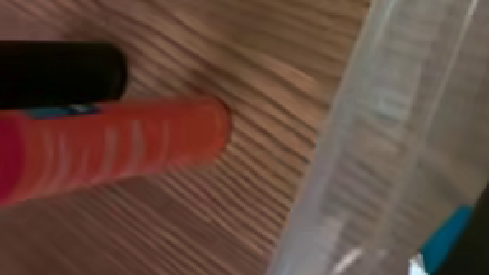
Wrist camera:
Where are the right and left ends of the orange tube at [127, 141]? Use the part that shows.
[229, 127] and [0, 159]

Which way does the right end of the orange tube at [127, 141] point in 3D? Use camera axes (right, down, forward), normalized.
x=0.69, y=-0.09, z=0.72

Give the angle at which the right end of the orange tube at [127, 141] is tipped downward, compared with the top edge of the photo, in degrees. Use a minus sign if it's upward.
-8

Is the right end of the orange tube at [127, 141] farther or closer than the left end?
farther

